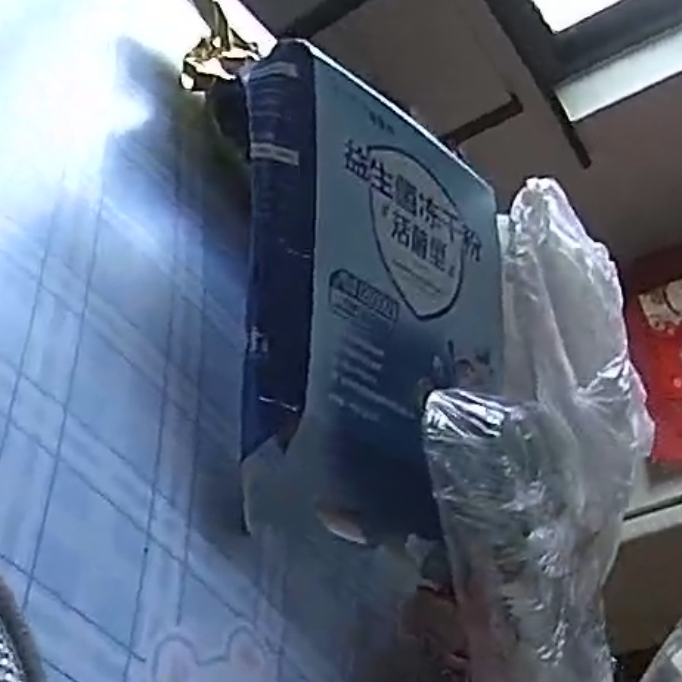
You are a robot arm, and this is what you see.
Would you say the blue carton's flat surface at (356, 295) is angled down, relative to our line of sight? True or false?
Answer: false
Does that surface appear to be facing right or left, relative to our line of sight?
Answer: right
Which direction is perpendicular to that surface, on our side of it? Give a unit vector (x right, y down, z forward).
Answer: [0.73, -0.15, -0.67]
